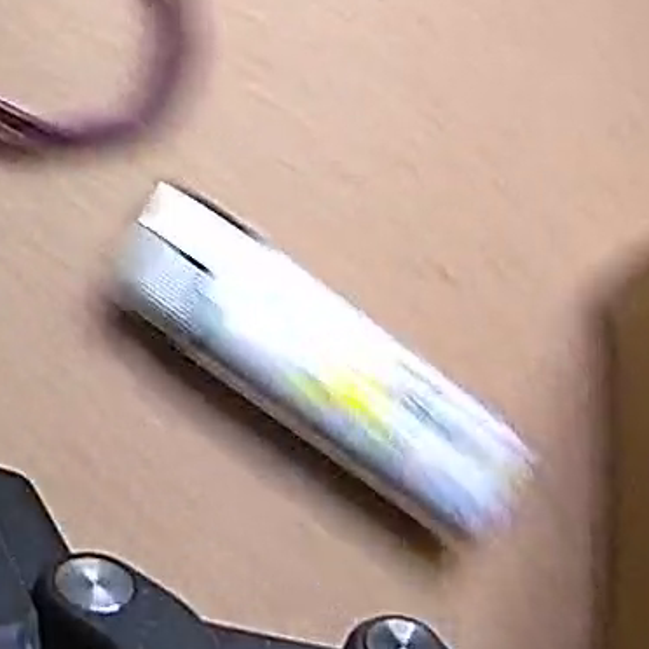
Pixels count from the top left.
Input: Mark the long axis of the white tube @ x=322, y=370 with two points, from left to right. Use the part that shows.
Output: x=131, y=223 and x=504, y=522
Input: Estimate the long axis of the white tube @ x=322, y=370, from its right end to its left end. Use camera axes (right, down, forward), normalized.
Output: (-0.77, -0.58, -0.25)
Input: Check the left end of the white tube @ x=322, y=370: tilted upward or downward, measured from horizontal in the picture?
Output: Up
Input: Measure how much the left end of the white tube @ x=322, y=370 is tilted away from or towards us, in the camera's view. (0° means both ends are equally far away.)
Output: 17° towards
